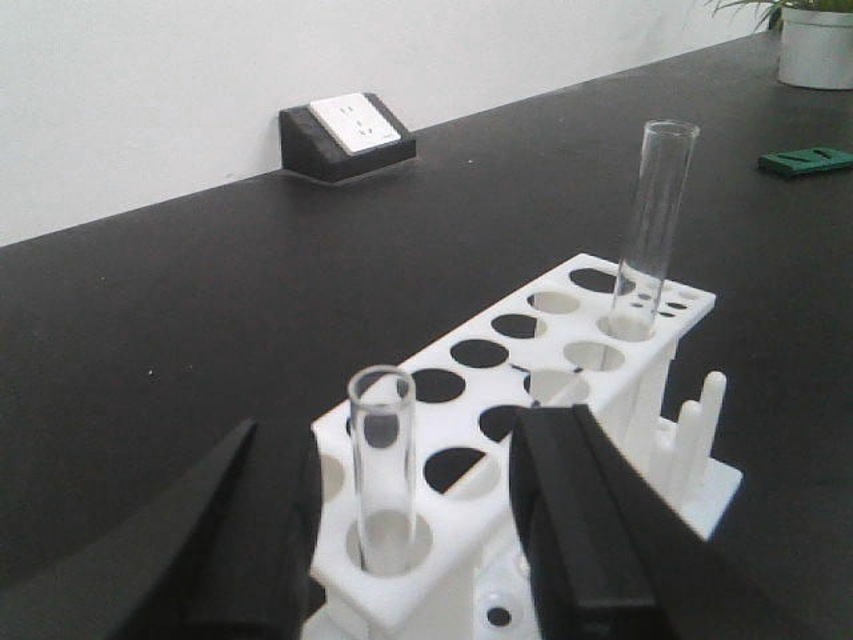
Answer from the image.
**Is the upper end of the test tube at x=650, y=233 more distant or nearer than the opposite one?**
nearer

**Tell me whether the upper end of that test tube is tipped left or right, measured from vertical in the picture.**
right

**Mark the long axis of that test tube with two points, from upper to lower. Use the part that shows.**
x=673, y=120 and x=628, y=340

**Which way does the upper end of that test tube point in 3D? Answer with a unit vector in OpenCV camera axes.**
[0.01, -0.84, -0.54]

